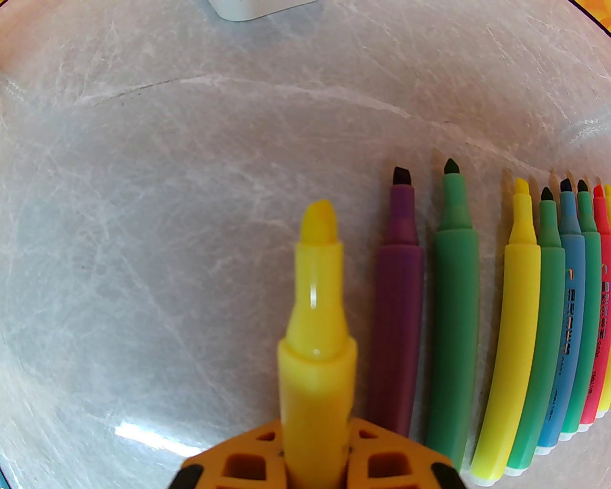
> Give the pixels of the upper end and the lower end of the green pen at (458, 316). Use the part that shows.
(448, 159) and (441, 469)
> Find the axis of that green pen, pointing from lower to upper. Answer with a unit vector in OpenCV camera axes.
(0.00, -0.99, 0.13)
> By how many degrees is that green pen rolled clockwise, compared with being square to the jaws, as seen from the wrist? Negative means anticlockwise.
0
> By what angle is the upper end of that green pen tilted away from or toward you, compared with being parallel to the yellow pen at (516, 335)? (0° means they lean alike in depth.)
2° toward me.
